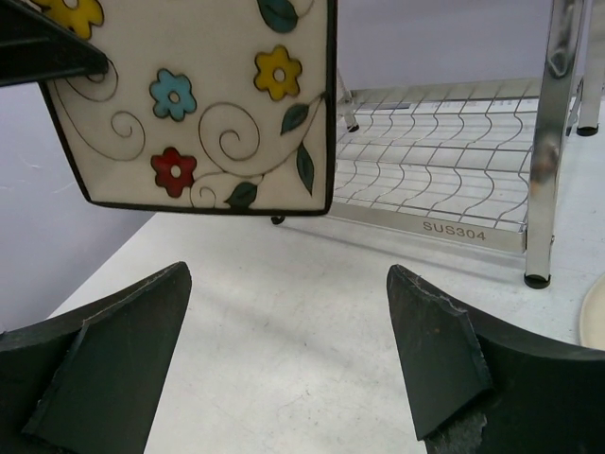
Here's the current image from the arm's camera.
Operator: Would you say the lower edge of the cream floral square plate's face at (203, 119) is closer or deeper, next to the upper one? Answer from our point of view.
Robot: Deeper
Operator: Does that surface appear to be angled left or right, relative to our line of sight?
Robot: Left
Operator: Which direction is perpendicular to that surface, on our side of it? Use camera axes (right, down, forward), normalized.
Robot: x=-0.18, y=0.46, z=-0.87
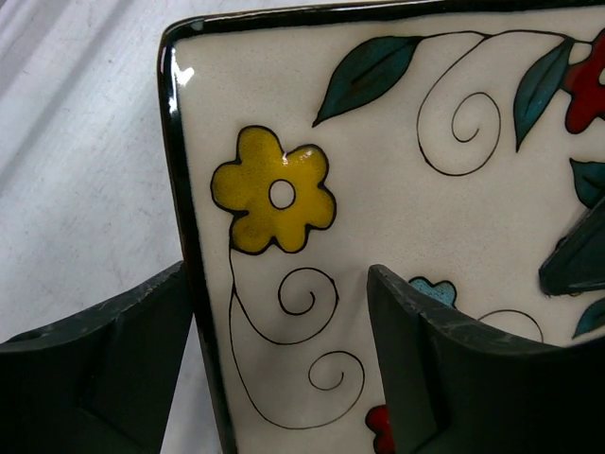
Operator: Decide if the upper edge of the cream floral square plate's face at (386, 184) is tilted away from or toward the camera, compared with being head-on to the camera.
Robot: Toward
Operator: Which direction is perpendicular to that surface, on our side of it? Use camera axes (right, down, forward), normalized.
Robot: x=0.21, y=0.25, z=-0.94
